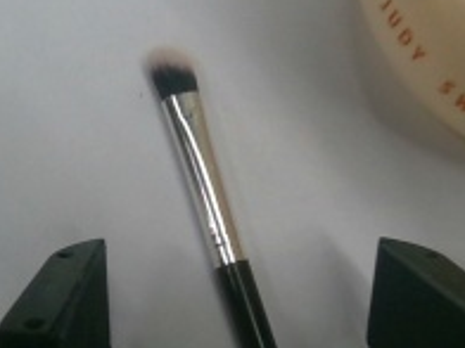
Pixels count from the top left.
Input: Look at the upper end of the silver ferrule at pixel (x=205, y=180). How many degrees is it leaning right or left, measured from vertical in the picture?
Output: left by 16°
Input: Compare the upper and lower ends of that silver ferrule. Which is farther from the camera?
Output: the upper end
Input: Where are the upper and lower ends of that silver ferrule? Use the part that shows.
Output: (x=179, y=93) and (x=229, y=263)
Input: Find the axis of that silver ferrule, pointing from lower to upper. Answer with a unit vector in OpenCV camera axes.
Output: (-0.29, -0.92, 0.27)
